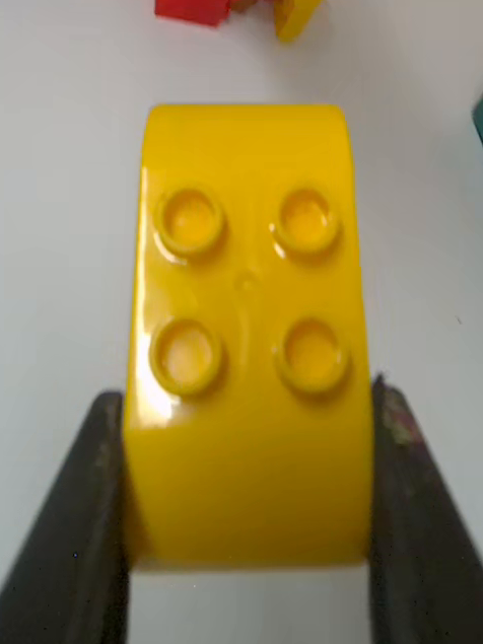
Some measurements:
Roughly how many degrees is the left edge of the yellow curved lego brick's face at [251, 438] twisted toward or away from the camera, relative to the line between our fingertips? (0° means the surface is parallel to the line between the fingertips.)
1 degree toward the camera
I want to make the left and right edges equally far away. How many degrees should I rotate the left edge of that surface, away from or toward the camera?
turn it 1 degree away from the camera
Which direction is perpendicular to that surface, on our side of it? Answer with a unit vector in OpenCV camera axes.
(0.00, 0.05, -1.00)
